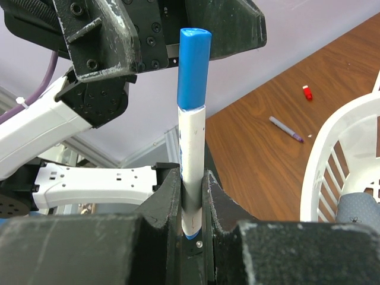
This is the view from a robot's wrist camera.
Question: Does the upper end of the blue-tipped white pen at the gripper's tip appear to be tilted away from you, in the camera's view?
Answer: no

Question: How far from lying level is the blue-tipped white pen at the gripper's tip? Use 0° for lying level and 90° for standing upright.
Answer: 54°

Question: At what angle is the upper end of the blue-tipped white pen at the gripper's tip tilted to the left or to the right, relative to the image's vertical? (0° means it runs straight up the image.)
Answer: to the left by 1°

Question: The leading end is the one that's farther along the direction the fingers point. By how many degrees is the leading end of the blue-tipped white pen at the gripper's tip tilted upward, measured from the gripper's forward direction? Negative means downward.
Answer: 73

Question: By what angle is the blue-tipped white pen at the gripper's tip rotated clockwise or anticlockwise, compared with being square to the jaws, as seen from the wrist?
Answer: 0°

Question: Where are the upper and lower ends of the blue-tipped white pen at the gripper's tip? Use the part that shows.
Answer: (190, 28) and (193, 238)

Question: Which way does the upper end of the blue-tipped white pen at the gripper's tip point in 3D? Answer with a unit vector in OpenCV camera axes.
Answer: x=-0.02, y=-0.85, z=-0.53

